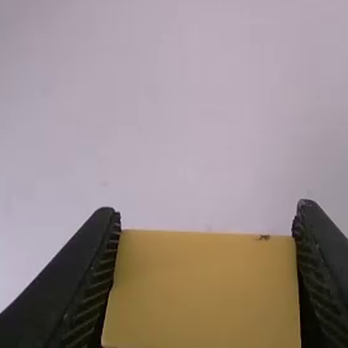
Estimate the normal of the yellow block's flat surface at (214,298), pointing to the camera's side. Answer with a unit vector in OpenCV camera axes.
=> [-0.09, -0.45, -0.89]
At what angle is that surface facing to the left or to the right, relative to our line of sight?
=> To the left by 1°.
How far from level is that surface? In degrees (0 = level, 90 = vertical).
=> 32°.
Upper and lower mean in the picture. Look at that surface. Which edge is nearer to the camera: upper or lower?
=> The lower edge.
